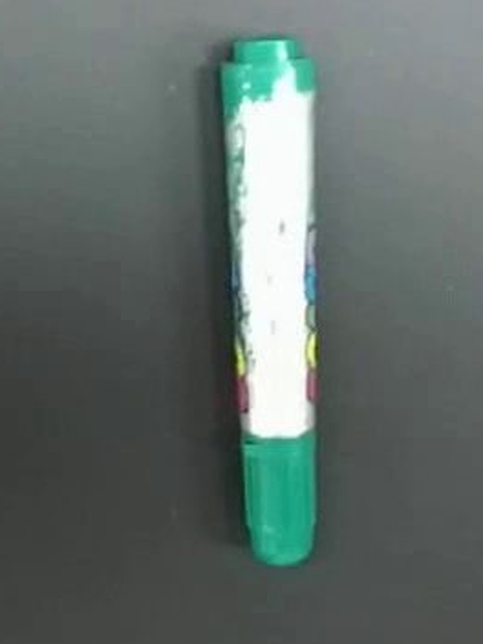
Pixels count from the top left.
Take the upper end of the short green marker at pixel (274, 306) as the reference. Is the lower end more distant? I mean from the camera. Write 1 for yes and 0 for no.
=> 1
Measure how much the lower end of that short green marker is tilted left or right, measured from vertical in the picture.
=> Right by 3 degrees.
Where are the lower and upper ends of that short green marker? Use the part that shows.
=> (286, 564) and (261, 38)
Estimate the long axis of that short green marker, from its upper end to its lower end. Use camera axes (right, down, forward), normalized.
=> x=0.06, y=0.96, z=0.26
